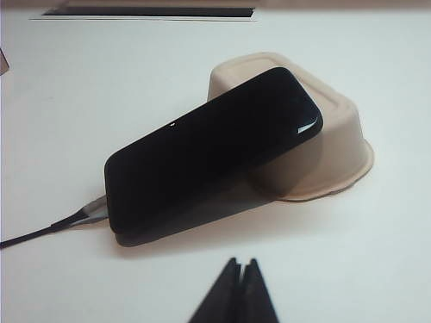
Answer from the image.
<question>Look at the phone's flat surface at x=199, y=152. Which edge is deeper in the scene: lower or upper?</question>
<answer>the upper edge</answer>
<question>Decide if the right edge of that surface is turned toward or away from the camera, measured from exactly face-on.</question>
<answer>toward the camera</answer>
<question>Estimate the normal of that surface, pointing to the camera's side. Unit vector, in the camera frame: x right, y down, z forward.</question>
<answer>(-0.42, -0.56, -0.71)</answer>
